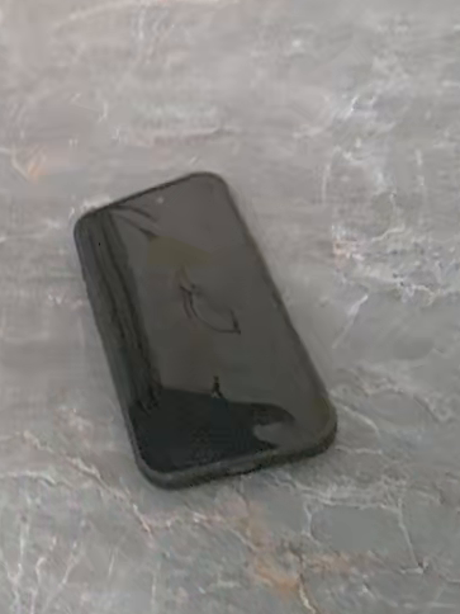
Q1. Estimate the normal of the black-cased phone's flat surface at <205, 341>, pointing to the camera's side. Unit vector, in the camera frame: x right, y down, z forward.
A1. (-0.15, -0.61, -0.78)

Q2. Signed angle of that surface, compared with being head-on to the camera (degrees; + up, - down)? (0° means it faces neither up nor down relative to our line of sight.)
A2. 37

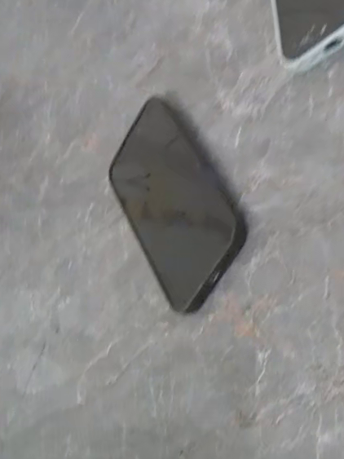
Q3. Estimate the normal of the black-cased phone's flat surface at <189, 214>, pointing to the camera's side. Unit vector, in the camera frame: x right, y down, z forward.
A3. (-0.81, -0.20, -0.55)

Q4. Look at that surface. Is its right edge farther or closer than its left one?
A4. Closer

